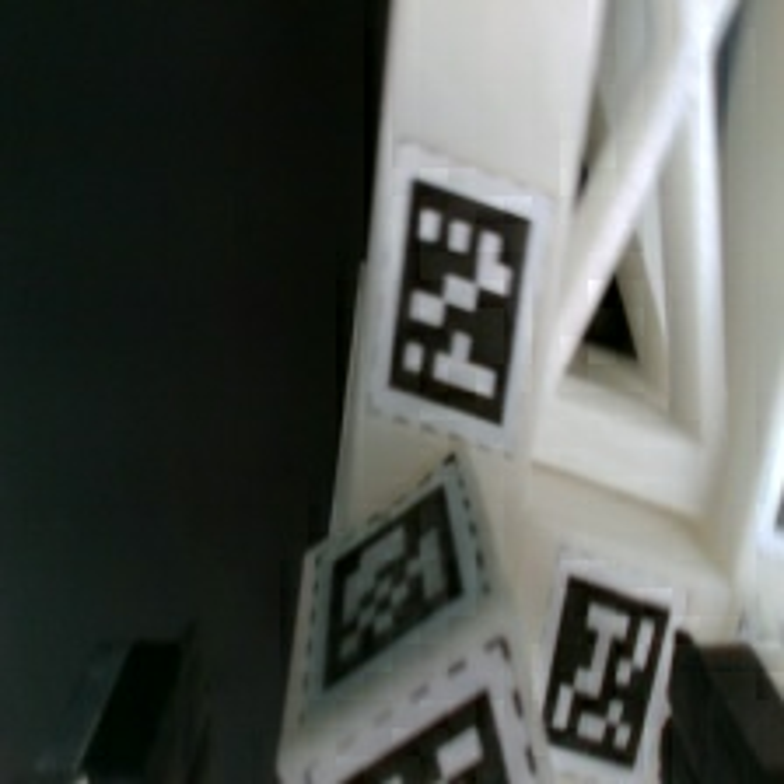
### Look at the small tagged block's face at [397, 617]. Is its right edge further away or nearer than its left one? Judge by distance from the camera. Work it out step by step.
Normal (right, down, forward): (-0.39, -0.87, -0.30)
Result: Nearer.

